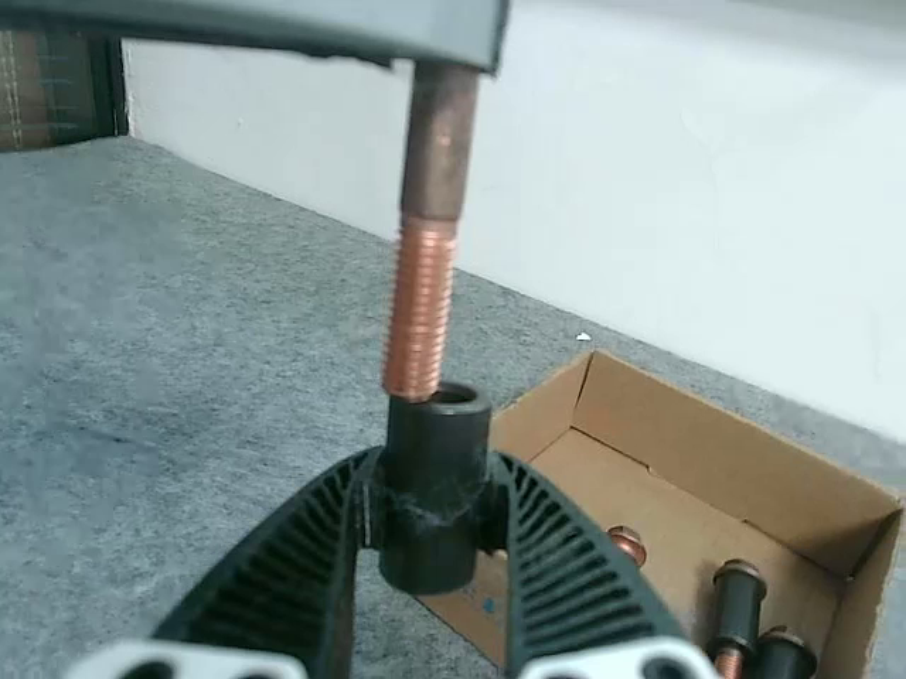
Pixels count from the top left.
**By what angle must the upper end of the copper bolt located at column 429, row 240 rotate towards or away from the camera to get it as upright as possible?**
Turn it 9° towards the camera

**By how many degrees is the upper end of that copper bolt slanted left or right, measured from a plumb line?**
1° left

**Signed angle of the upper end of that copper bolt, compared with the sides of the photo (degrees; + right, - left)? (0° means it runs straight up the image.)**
6

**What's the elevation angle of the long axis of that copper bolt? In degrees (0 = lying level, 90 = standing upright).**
81°

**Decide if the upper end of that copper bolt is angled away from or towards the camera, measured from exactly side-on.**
Towards the camera

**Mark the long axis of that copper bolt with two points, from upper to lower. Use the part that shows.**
column 447, row 64 and column 411, row 401

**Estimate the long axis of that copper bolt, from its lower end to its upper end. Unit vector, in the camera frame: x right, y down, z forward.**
(0.12, -0.93, -0.35)

